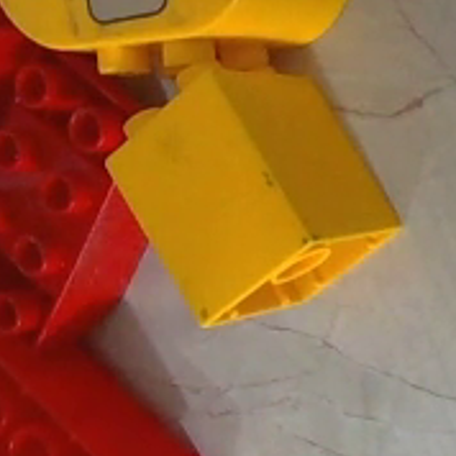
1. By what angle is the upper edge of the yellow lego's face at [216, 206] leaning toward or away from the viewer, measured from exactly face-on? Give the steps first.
Normal (right, down, forward): (-0.64, 0.08, -0.76)
Result: 5° toward the viewer
